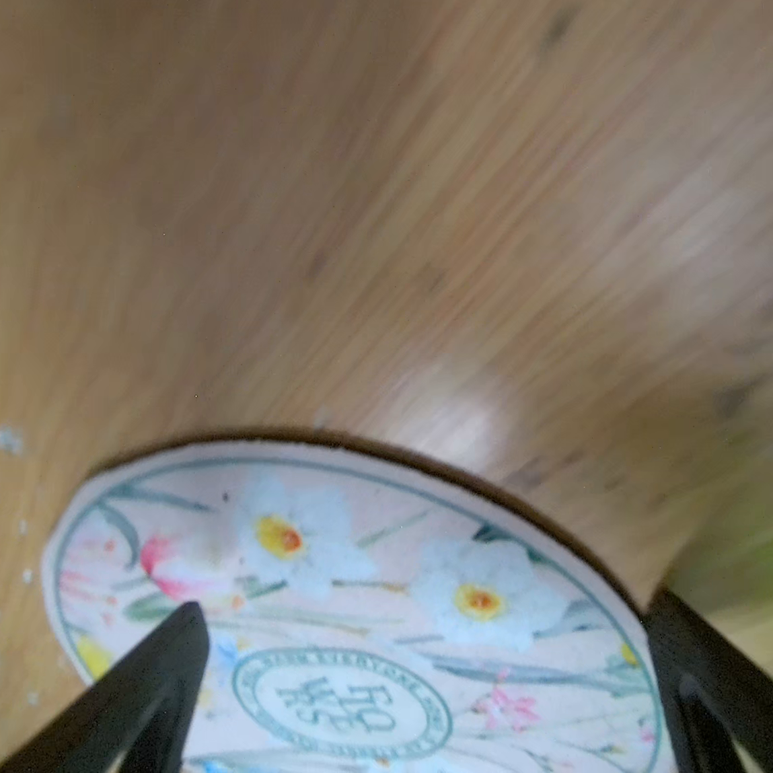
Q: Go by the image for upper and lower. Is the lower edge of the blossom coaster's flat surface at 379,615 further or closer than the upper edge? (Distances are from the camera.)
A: further
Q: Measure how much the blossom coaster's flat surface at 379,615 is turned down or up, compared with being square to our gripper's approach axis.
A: 3 degrees down
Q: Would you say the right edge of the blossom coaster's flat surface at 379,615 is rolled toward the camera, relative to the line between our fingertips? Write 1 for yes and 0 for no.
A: 1
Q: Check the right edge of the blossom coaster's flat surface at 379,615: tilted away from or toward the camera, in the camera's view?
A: toward
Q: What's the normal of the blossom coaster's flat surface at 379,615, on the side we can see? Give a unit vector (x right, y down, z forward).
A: (-0.21, 0.52, -0.83)
